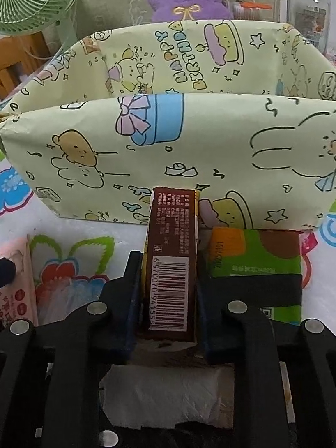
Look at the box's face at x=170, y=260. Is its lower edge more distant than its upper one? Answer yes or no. No.
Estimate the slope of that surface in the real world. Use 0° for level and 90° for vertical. 9 degrees.
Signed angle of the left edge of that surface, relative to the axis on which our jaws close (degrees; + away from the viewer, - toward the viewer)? 0
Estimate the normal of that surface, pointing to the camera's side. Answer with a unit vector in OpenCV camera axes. [0.01, -0.54, -0.84]
